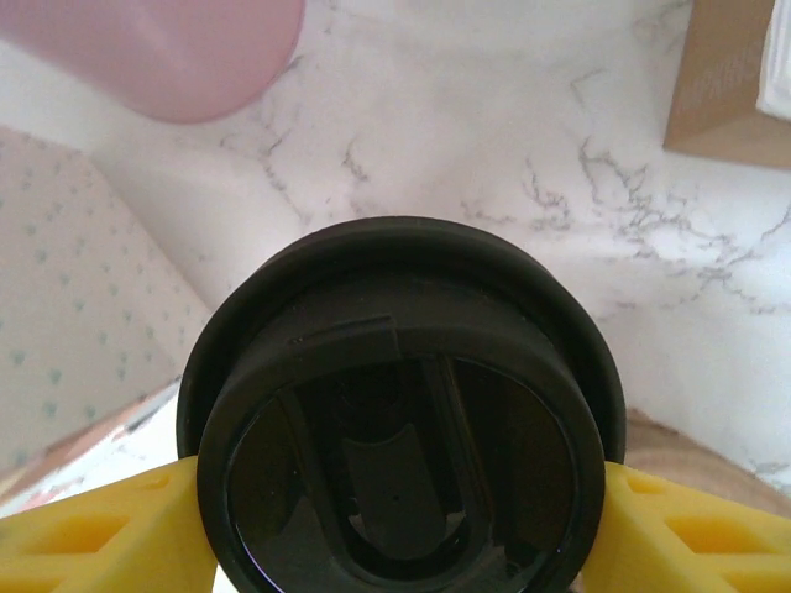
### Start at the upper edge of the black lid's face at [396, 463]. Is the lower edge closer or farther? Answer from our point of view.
Farther

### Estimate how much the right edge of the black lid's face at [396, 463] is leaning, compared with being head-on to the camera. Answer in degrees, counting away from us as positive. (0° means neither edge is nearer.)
0

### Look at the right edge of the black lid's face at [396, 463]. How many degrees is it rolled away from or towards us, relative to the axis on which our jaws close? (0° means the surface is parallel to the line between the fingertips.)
0 degrees

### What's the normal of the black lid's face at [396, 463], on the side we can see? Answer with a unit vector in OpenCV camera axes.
[-0.01, 0.24, -0.97]

